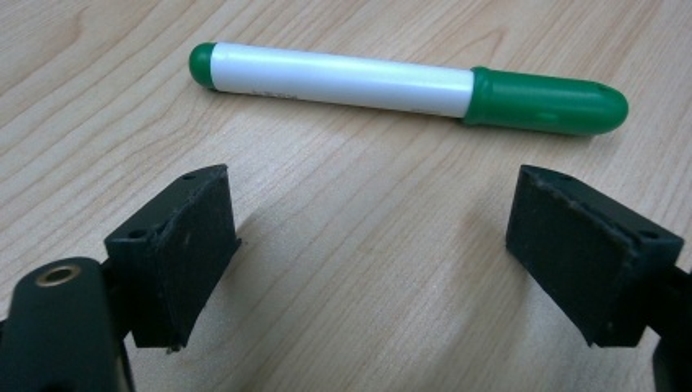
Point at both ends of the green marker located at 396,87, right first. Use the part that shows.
626,114 and 190,64
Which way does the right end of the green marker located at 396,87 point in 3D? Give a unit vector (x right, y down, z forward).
x=0.99, y=0.14, z=-0.08
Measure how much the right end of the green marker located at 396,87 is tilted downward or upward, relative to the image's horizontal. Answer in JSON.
{"direction": "down", "degrees": 7}
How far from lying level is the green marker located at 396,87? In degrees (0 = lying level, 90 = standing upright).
1 degree.
